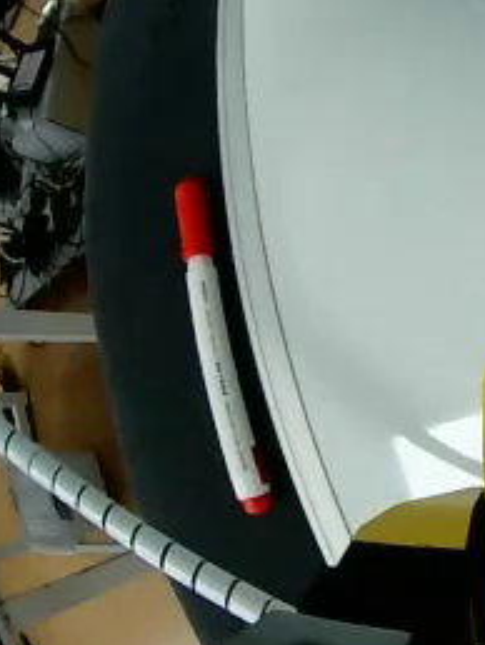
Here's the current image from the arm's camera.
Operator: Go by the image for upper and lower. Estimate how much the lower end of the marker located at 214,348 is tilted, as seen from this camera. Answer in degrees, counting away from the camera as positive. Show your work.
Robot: Ends: lower 261,514; upper 192,177
Axis, upper to lower (right, down, forward): (0.19, 0.96, -0.19)
Result: -9
